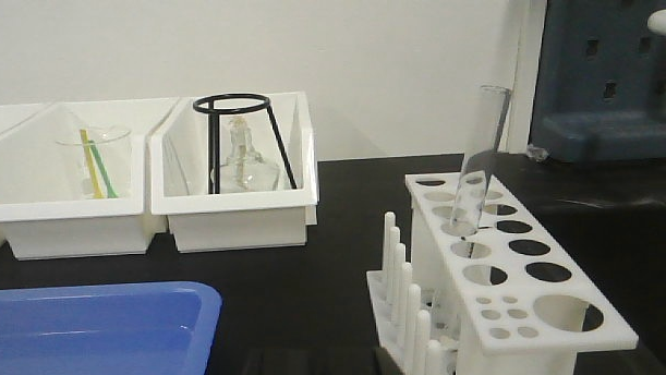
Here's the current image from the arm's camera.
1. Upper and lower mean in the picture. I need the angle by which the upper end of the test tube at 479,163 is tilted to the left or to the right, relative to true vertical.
To the right by 6°.
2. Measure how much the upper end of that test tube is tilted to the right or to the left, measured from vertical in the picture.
To the right by 14°.
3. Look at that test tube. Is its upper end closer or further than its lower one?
Closer.
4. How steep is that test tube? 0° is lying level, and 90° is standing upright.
67°.
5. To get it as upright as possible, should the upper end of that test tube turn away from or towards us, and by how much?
Turn it away from us by 22°.
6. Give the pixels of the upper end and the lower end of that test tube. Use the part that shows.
498,87 and 461,236
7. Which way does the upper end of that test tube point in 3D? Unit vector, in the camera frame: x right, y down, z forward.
(-0.02, -0.72, -0.69)
